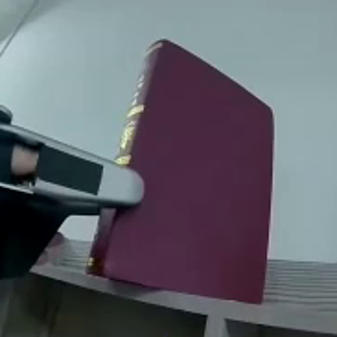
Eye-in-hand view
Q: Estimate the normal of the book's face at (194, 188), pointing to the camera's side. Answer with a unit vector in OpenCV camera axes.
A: (0.49, -0.27, -0.83)
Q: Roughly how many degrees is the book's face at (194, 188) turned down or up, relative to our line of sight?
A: 14 deg up
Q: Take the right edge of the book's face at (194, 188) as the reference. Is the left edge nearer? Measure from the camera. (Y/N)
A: Y
